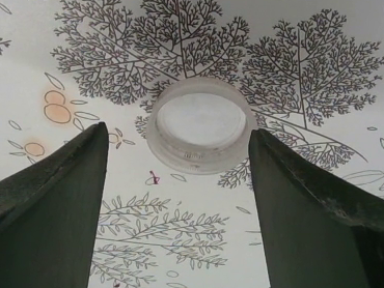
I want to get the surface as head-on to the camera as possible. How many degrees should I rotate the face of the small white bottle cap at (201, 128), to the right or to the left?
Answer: turn it 1 deg to the right
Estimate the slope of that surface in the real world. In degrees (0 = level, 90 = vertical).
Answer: 0 deg
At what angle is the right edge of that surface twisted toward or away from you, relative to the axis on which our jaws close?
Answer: 2 deg toward me
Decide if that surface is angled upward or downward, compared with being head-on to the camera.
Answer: downward
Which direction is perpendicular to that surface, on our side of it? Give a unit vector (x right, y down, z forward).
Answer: x=-0.03, y=0.66, z=-0.75
